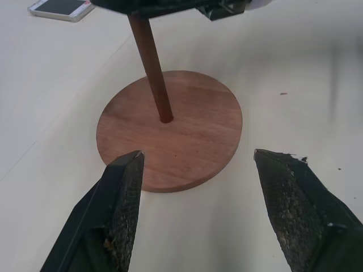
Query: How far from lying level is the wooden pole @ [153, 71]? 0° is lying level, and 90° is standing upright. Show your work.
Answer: Ends: upper [137, 13]; lower [167, 122]
Axis, lower to upper (right, down, forward): (-0.10, -0.51, -0.85)
Up: (-0.14, -0.58, -0.80)
Result: 85 degrees
